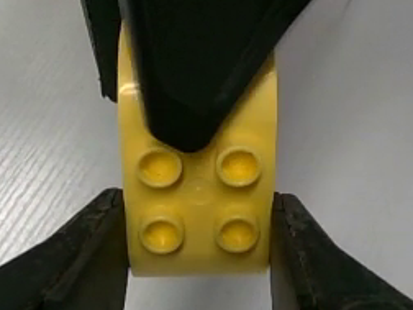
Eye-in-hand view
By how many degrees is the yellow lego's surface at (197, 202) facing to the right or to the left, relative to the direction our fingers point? Right by 3 degrees
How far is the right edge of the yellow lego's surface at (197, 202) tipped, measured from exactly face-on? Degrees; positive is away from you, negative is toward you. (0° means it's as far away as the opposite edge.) 0
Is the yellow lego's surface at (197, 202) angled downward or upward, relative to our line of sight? Down
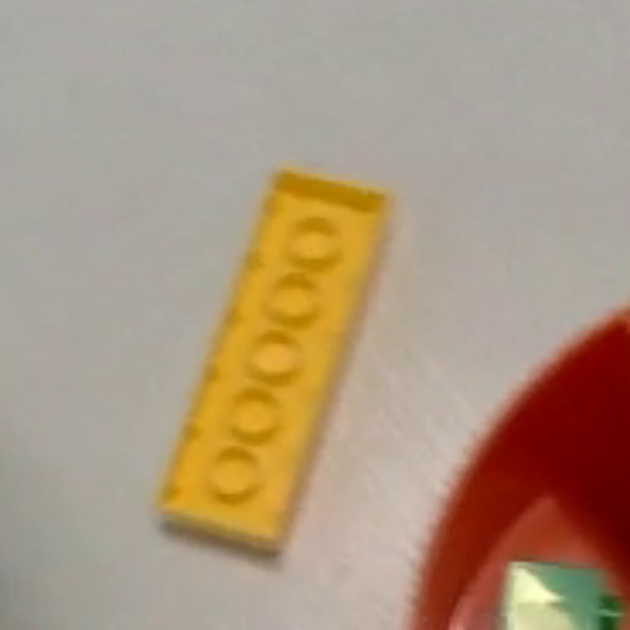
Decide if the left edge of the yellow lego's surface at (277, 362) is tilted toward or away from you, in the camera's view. Away
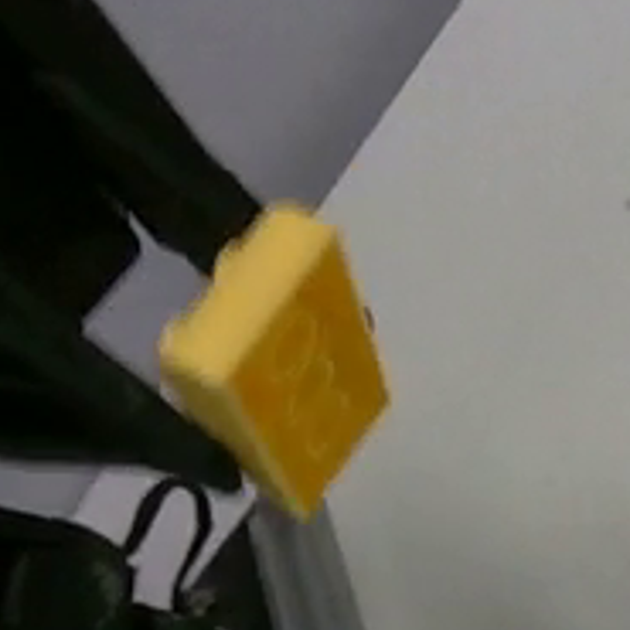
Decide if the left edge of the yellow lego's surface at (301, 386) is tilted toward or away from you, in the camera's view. Toward
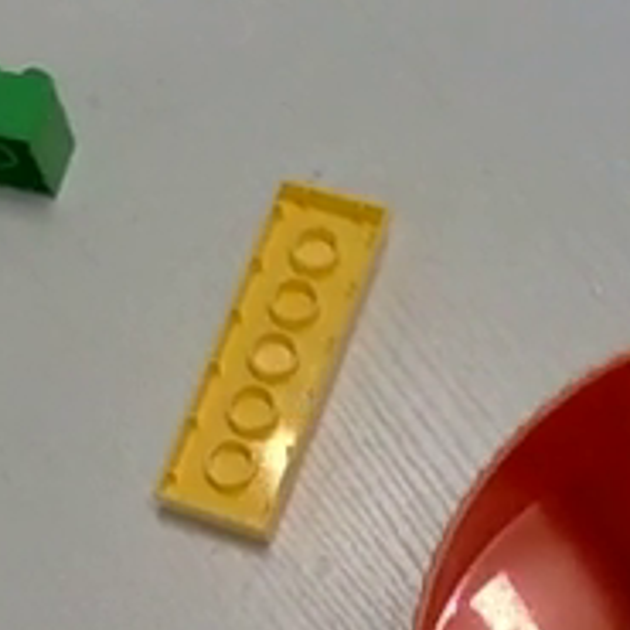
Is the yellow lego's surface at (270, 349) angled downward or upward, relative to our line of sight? Up
